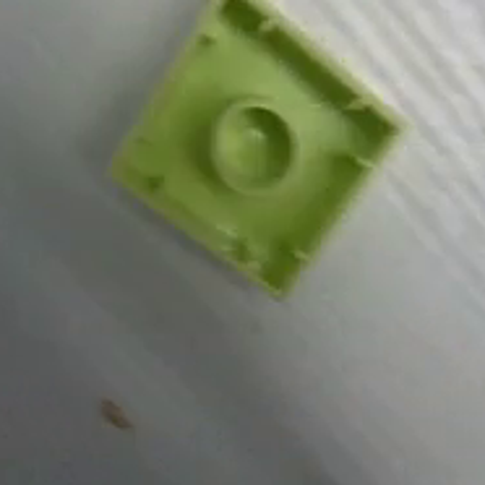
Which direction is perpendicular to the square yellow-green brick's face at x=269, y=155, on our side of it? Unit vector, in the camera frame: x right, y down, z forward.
[0.00, 0.08, -1.00]
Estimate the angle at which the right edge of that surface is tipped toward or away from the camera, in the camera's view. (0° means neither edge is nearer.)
away from the camera by 1°
